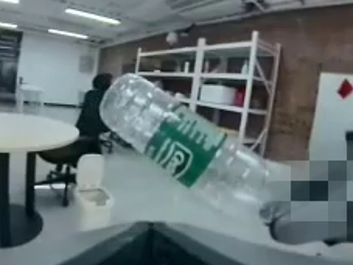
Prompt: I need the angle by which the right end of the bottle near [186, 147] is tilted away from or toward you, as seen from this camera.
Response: 0°

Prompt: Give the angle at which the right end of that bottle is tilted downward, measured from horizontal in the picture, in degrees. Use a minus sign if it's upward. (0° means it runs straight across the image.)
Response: 35

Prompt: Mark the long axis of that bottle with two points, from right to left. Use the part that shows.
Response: [269, 205] and [107, 91]

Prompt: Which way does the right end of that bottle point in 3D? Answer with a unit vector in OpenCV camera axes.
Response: x=0.82, y=0.57, z=-0.07

